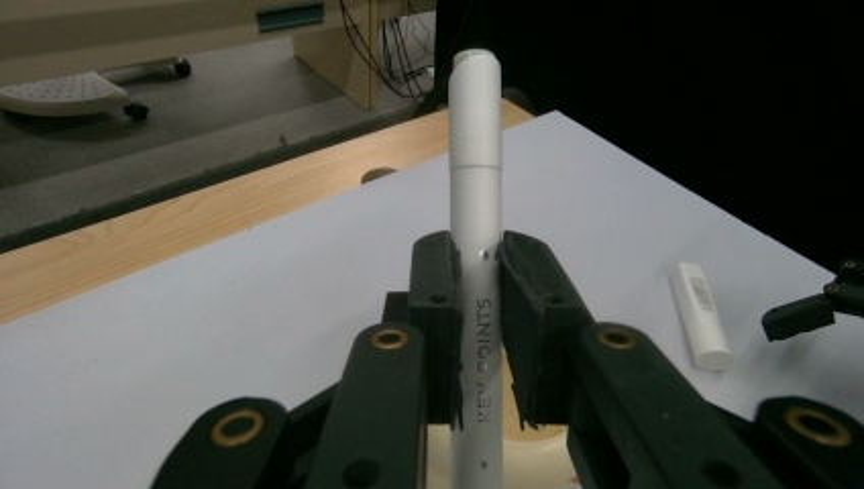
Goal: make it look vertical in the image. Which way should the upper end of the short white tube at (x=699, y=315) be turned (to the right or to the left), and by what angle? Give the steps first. Ends: upper (x=683, y=262); lower (x=716, y=372)
Result: turn it 17° to the right
